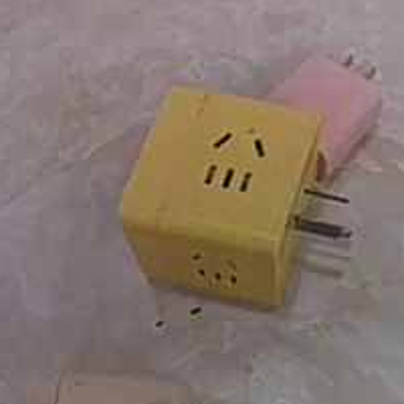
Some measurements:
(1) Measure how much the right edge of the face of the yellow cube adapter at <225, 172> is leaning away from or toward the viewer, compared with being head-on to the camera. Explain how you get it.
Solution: Normal (right, down, forward): x=-0.12, y=-0.46, z=-0.88
Result: toward by 6°
